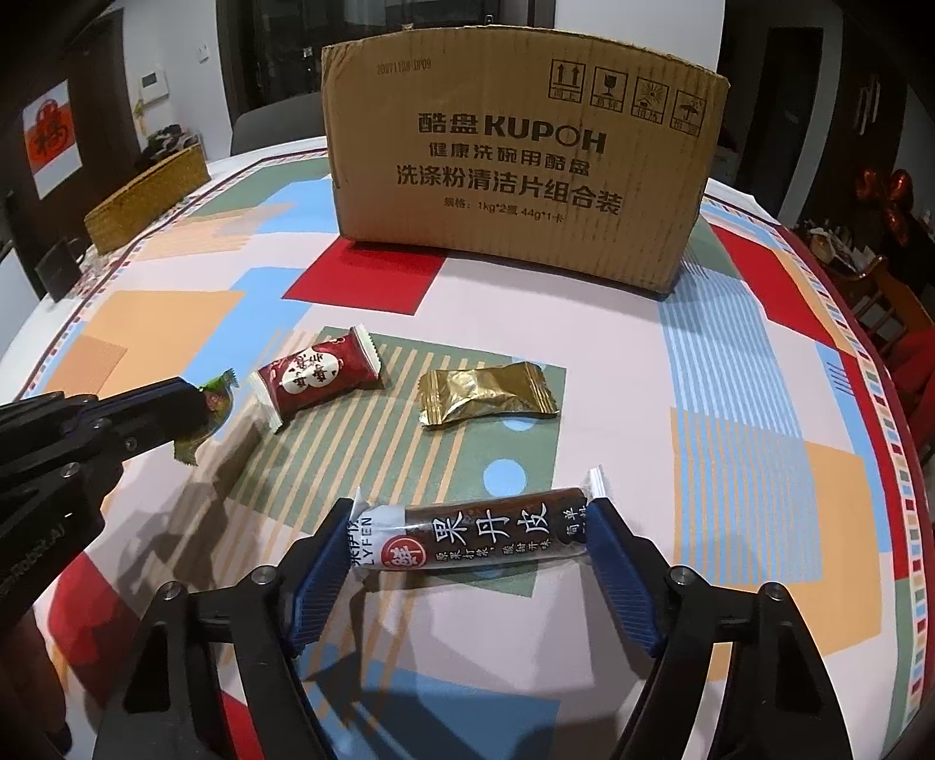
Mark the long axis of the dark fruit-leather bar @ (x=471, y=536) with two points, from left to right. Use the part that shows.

(x=350, y=542) and (x=591, y=519)

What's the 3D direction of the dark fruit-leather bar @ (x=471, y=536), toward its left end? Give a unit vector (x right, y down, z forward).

x=-0.99, y=0.03, z=-0.17

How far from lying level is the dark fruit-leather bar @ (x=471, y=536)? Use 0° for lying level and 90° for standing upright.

6°.

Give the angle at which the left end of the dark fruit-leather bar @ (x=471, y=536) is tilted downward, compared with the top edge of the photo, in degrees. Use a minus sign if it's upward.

6

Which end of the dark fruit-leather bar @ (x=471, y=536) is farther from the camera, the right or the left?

Right.

